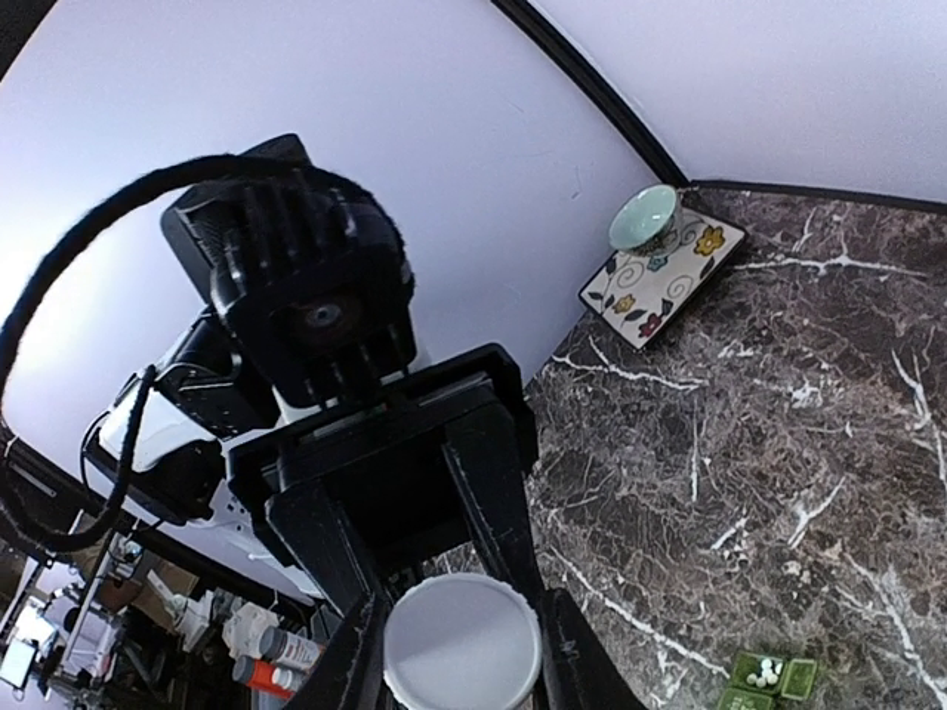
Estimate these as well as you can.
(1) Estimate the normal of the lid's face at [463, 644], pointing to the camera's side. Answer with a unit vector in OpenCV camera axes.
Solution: [-0.14, -0.61, -0.78]
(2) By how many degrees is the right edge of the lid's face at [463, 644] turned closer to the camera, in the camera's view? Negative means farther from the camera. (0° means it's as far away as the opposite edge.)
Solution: 9
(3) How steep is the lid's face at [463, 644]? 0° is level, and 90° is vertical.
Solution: 40°.
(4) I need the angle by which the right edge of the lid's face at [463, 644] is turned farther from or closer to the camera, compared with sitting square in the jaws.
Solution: 9° closer to the camera.
